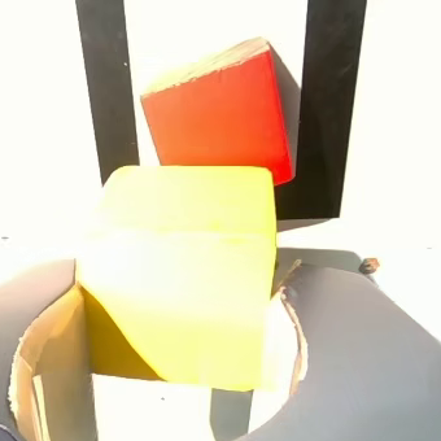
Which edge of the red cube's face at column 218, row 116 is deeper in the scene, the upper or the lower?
lower
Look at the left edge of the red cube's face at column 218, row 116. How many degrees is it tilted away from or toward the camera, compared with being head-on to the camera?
away by 3 deg
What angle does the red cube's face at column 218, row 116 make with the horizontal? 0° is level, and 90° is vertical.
2 deg
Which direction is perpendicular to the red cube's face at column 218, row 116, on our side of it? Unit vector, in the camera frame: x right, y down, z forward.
[-0.06, 0.39, -0.92]
